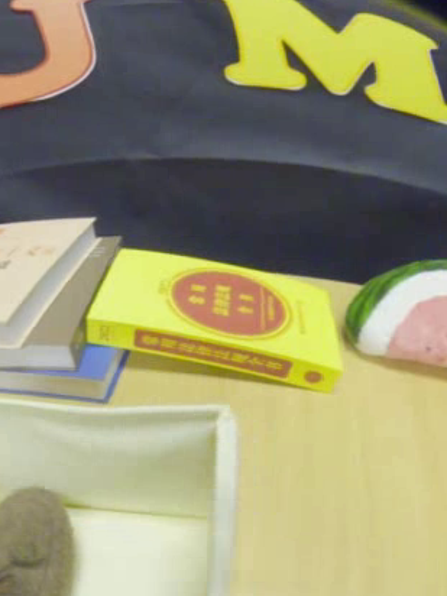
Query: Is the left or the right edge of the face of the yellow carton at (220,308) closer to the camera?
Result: Left.
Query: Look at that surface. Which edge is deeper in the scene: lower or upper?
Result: Upper.
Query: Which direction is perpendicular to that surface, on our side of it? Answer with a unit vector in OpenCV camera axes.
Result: x=0.21, y=-0.80, z=-0.56
